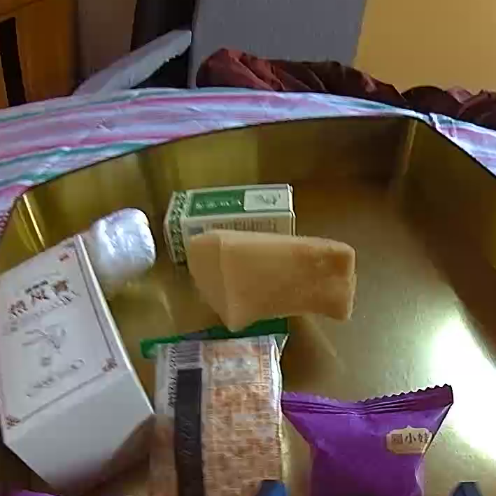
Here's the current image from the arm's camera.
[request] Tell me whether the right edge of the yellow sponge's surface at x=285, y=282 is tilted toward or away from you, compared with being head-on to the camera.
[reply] Away from me.
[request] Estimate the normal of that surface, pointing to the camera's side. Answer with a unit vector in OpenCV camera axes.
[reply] (0.27, 0.04, -0.96)
